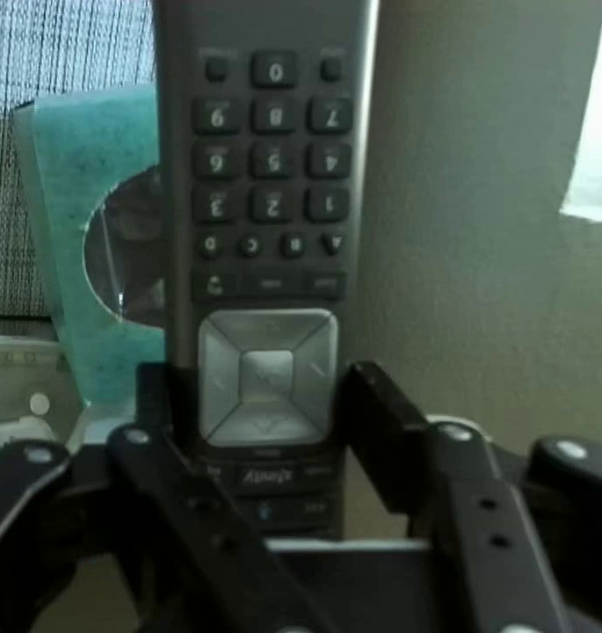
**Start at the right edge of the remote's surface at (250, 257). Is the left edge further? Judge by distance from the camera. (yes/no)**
no

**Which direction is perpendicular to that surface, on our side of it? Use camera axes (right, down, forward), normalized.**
(0.22, 0.19, -0.96)

